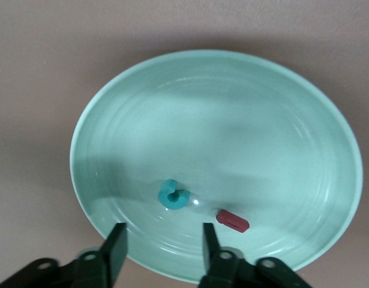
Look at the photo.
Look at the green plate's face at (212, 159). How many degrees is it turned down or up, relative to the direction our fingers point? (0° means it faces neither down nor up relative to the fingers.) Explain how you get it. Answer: Normal (right, down, forward): [-0.14, 0.45, -0.88]
Fingers: [-0.02, -0.08, 1.00]
Result: Down by 23 degrees
